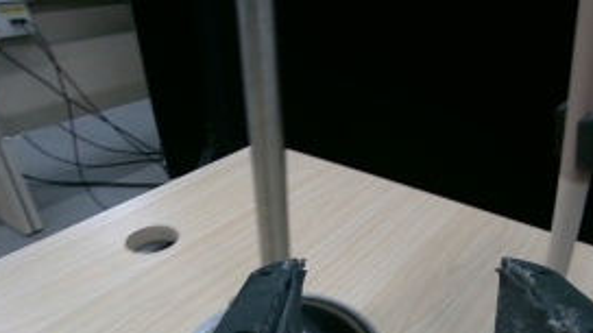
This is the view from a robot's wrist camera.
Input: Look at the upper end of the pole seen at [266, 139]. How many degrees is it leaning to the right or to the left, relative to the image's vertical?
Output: 5 degrees to the left
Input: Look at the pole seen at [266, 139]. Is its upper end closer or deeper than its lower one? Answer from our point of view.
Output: closer
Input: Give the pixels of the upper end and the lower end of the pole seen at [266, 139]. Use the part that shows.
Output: [254, 0] and [276, 261]
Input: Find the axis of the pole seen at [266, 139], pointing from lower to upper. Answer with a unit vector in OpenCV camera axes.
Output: [-0.03, -0.91, -0.42]
